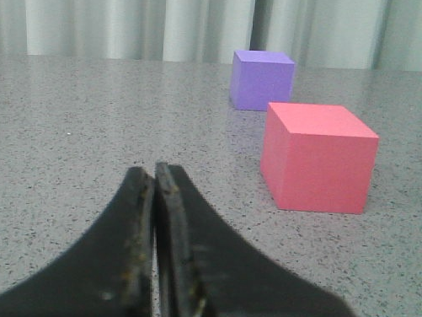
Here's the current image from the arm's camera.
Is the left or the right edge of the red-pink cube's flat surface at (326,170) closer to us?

Left

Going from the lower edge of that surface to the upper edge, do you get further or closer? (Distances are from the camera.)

Closer

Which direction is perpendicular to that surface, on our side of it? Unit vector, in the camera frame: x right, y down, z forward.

[0.08, 0.46, -0.88]

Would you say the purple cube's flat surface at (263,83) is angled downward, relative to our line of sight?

Yes

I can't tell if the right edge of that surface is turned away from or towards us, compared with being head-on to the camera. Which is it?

Away

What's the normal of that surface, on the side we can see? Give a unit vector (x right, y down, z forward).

[0.10, 0.47, -0.88]

